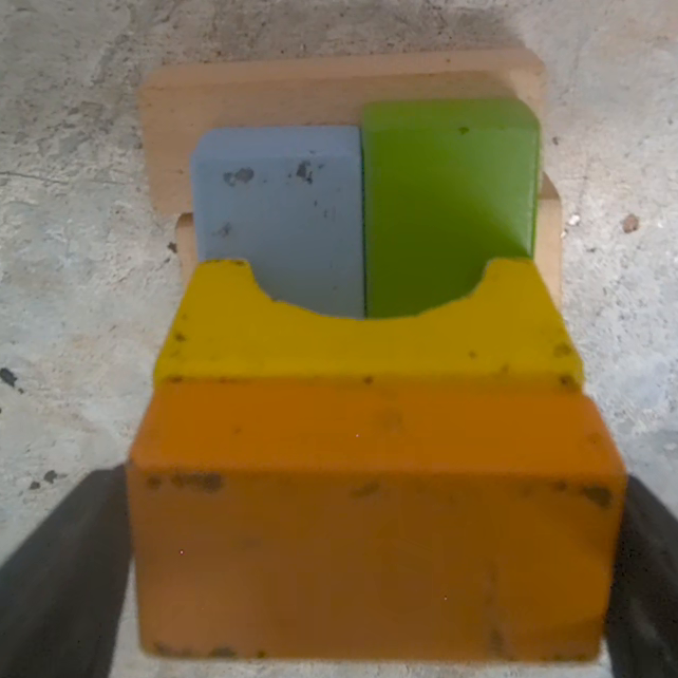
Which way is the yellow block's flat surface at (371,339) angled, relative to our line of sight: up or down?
up

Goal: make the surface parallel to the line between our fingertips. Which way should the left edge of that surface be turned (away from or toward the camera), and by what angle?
0°

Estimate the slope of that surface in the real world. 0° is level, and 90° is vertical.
89°

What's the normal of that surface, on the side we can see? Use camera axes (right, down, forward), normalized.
[-0.01, -0.82, -0.57]

